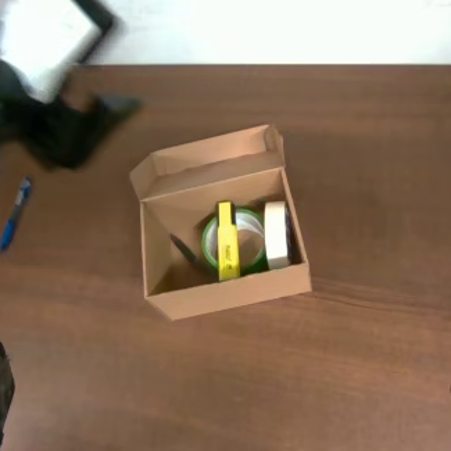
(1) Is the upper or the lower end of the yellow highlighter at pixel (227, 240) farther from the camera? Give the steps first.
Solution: Ends: upper (225, 201); lower (229, 279)
Axis, lower to upper (right, down, forward): x=-0.05, y=-0.94, z=0.33
Result: Upper
